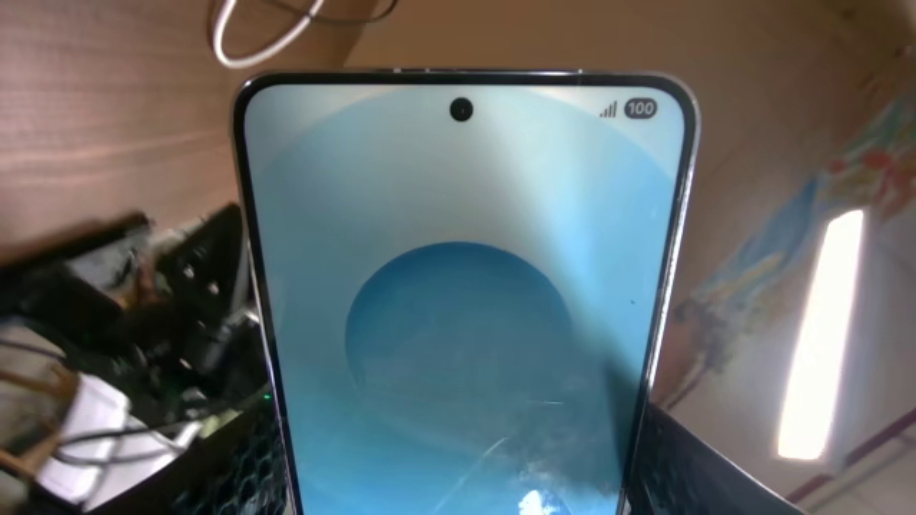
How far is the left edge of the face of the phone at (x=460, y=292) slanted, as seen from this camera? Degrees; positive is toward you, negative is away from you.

-2

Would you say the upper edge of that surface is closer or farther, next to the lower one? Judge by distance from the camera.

Closer.

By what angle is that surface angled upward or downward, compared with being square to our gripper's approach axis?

7 degrees up.

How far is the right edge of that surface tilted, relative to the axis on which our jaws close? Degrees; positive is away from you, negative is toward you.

-1

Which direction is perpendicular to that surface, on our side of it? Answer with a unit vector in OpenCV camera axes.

(-0.03, 0.32, -0.95)

